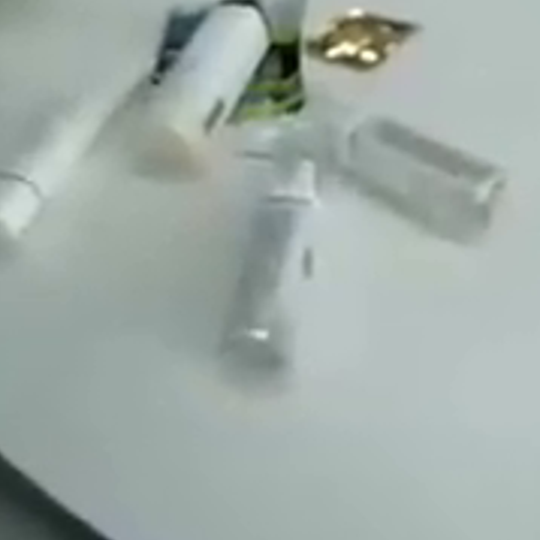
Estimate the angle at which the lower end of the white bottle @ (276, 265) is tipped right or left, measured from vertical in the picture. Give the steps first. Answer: Ends: lower (251, 370); upper (301, 159)
Result: Left by 13 degrees.
